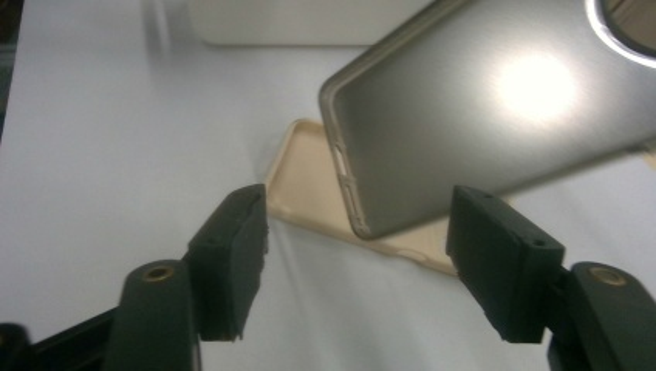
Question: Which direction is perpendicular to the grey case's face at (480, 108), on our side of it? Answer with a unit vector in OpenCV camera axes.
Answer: (-0.42, 0.04, -0.91)

